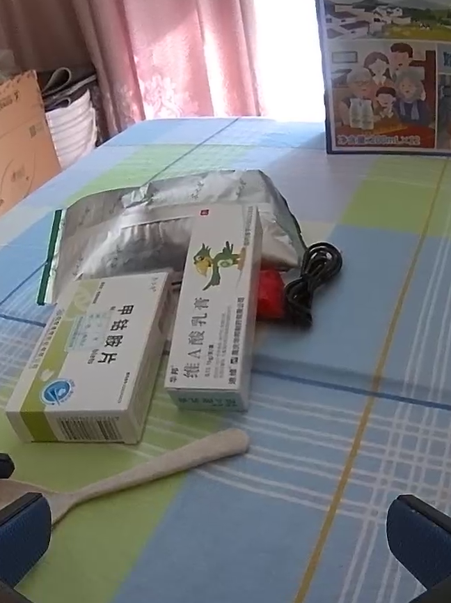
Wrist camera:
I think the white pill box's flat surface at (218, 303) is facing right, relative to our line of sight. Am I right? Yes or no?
no

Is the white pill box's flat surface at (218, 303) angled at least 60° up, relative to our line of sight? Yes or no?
no

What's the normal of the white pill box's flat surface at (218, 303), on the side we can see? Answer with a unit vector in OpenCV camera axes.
(-0.18, -0.57, -0.80)

